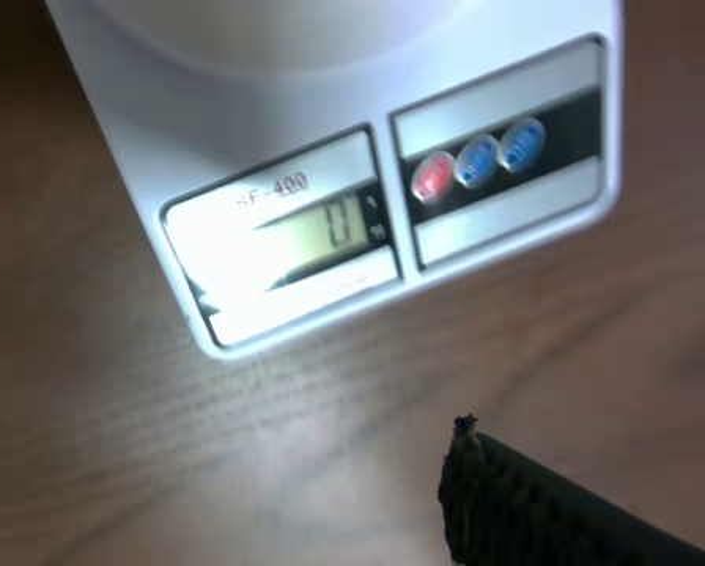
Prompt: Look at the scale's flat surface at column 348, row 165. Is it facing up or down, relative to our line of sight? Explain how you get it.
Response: Normal (right, down, forward): [0.37, 0.39, -0.84]
Result: Down

